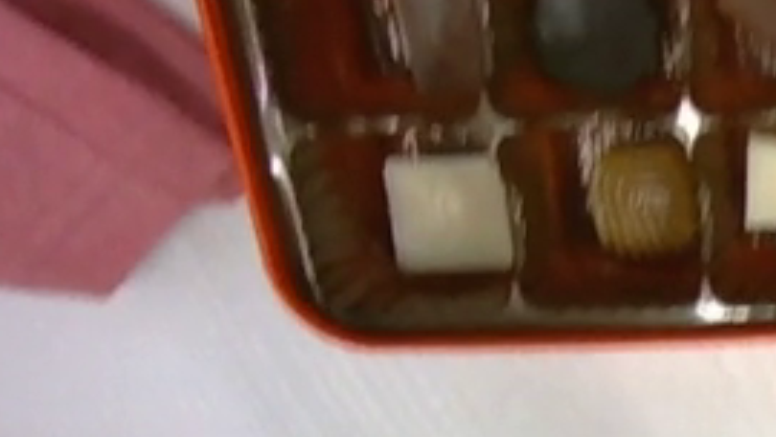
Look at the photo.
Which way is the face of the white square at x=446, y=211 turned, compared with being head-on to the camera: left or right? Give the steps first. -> Normal (right, down, forward): [-0.23, 0.16, -0.96]
Result: Left.
